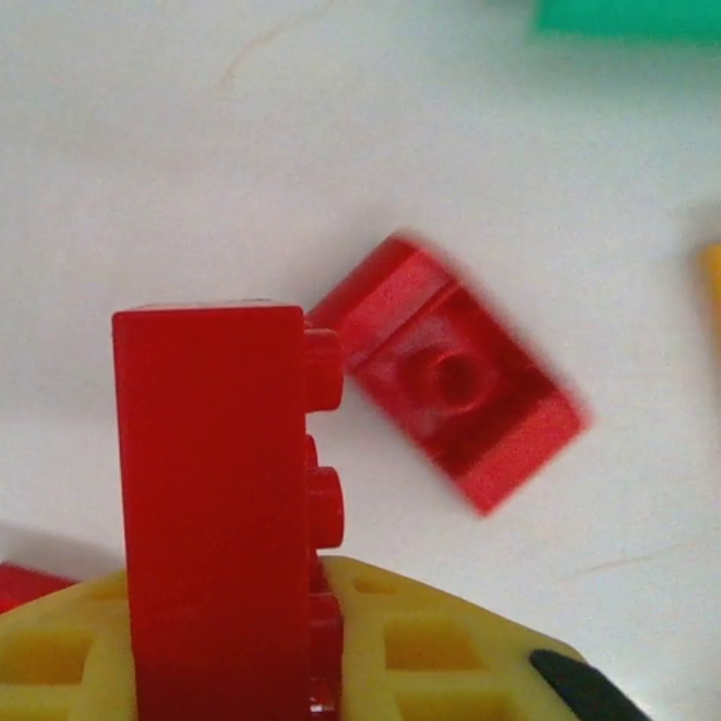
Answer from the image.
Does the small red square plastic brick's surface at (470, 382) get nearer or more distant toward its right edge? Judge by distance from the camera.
more distant
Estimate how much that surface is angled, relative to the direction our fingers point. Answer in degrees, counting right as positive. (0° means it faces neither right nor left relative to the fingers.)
-7
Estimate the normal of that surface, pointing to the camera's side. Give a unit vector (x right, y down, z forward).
(0.09, 0.00, -1.00)
